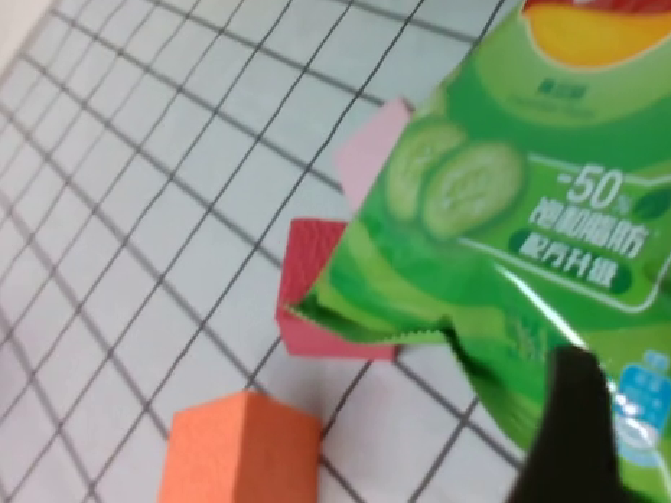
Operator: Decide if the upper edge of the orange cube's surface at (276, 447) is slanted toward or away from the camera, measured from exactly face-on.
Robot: Away
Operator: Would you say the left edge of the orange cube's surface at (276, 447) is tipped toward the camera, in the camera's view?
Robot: Yes
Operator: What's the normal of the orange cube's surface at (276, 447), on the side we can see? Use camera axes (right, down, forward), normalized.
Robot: (0.73, -0.25, -0.64)
